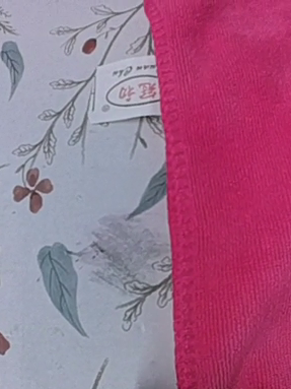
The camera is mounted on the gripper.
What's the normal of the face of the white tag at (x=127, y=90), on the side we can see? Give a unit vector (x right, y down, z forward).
x=-0.16, y=-0.25, z=-0.95
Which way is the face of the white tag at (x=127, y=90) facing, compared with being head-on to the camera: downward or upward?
Up.
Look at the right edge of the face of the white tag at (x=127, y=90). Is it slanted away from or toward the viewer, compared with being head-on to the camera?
Toward.
